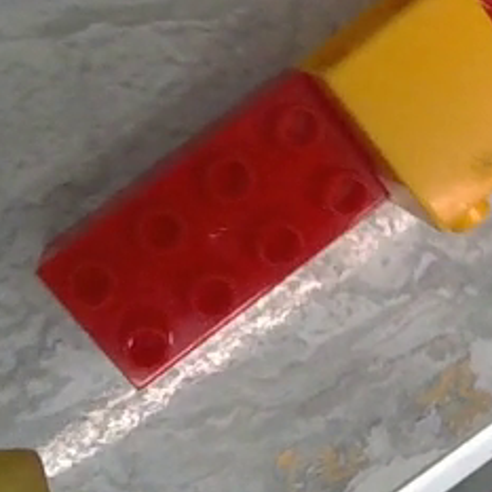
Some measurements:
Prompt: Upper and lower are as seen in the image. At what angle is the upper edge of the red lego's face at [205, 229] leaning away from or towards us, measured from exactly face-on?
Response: 10° towards.

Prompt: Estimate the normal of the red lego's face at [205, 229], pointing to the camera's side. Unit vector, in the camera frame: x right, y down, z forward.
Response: (0.12, 0.20, -0.97)

